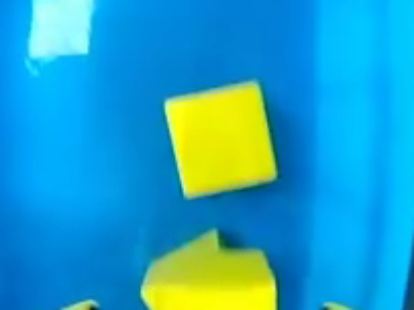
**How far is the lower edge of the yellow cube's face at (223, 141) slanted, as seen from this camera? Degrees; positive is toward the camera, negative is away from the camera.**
-6

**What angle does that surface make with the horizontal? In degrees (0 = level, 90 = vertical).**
3°

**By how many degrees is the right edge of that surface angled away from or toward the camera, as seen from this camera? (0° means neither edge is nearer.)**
away from the camera by 2°

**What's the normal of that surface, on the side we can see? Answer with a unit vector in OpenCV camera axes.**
[0.00, 0.14, -0.99]

